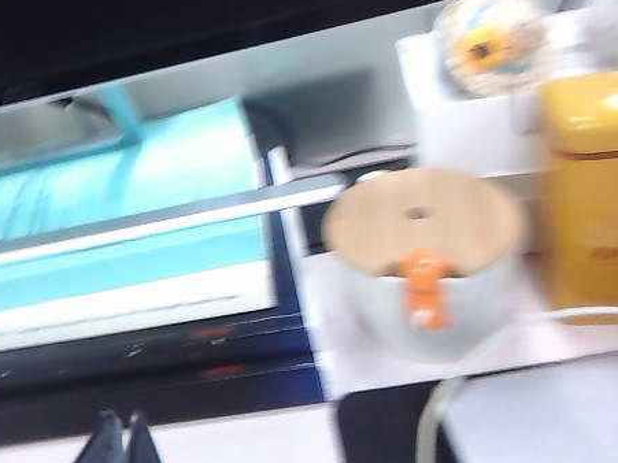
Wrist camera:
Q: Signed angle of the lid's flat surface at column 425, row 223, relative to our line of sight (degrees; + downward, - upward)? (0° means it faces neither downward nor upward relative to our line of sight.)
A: -52
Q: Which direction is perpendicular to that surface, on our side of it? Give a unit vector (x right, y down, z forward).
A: x=-0.14, y=-0.77, z=-0.62
